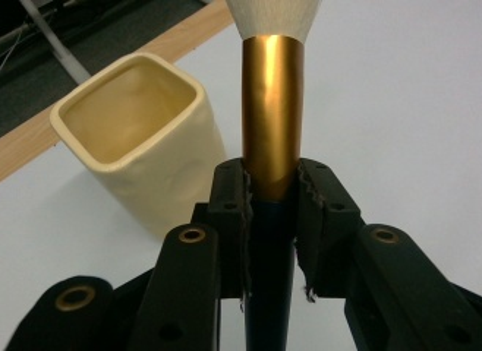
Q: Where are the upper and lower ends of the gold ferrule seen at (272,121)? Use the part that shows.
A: (274,35) and (271,200)
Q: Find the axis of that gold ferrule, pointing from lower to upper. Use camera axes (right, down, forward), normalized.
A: [-0.01, -0.97, -0.26]
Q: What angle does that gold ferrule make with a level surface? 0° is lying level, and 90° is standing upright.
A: 47°
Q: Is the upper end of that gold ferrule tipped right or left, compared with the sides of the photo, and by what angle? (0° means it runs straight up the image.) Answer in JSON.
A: {"direction": "right", "degrees": 1}
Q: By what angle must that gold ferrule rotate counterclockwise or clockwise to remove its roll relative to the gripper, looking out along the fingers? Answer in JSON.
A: {"turn": "none", "degrees": 0}
